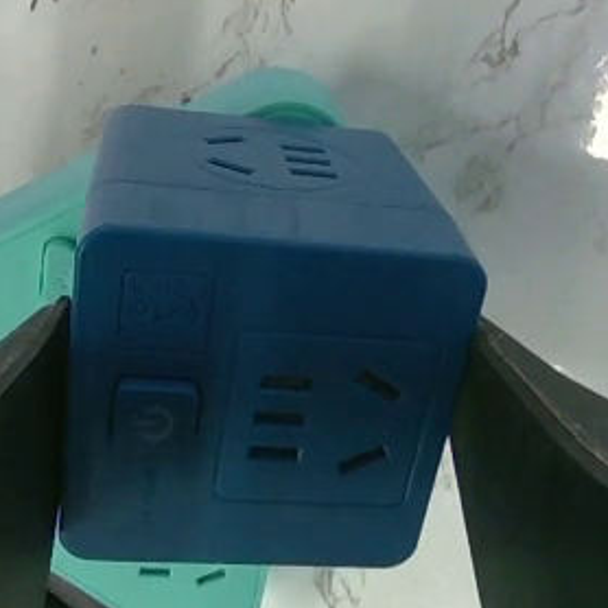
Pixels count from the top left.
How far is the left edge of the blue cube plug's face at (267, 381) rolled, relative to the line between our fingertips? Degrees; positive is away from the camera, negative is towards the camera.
-6

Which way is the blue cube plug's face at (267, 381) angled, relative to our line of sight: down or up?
Down

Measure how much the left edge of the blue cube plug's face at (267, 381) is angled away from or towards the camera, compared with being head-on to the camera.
Towards by 7 degrees

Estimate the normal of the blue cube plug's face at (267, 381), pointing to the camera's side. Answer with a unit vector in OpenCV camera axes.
x=0.14, y=0.46, z=-0.87

